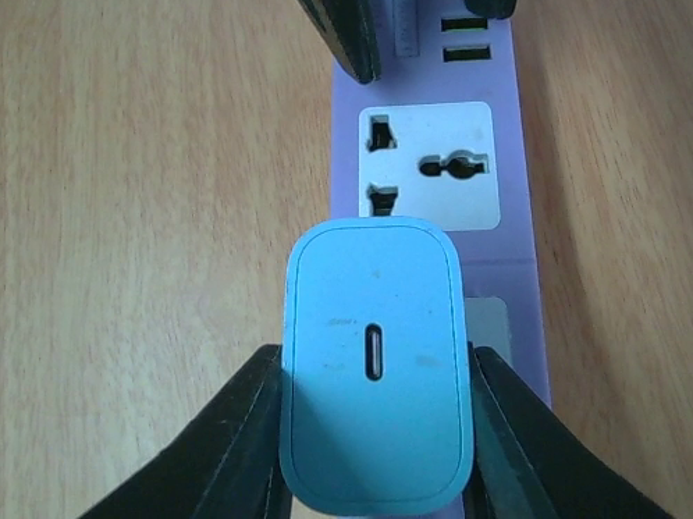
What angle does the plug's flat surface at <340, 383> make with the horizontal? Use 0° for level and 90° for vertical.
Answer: 3 degrees
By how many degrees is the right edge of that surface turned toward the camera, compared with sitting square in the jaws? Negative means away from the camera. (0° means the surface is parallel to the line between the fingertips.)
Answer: 3
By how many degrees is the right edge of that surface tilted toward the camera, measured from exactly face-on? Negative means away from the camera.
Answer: 6
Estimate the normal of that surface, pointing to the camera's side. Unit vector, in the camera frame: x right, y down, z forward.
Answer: (-0.10, -0.18, -0.98)
